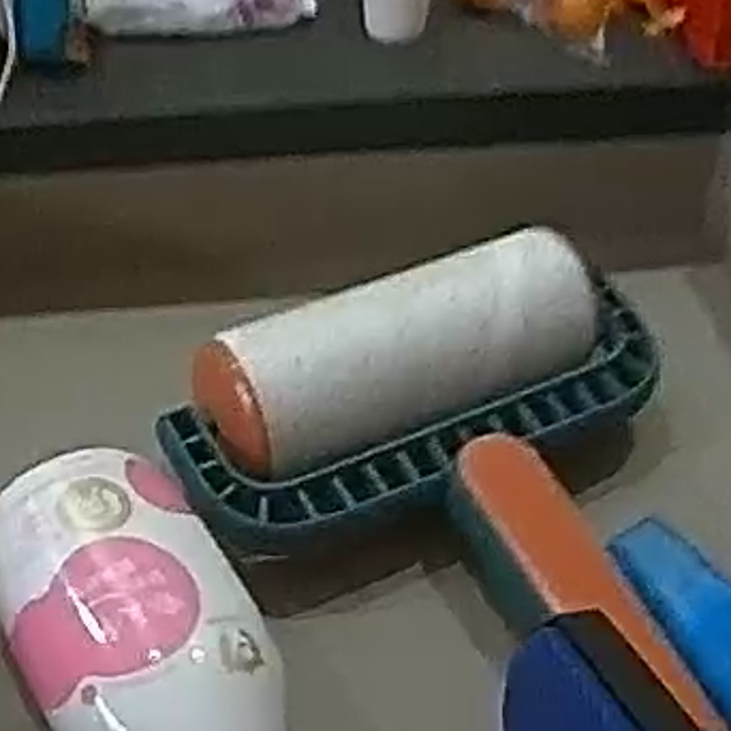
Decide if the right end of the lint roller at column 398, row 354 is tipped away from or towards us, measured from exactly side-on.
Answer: away
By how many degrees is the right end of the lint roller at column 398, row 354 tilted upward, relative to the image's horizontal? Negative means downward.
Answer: 21
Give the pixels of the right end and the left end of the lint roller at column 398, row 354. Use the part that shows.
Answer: column 591, row 276 and column 201, row 427
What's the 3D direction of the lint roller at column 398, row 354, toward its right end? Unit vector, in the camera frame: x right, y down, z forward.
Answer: x=0.86, y=-0.32, z=0.40
